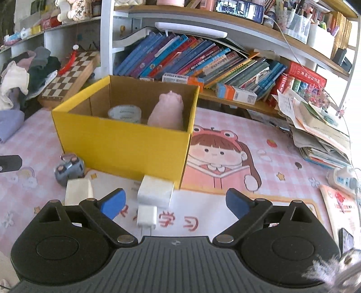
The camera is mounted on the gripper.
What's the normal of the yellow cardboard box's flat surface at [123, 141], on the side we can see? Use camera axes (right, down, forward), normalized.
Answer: [-0.15, 0.61, -0.78]
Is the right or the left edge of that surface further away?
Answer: The left edge.
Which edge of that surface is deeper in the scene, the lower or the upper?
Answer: The lower edge.
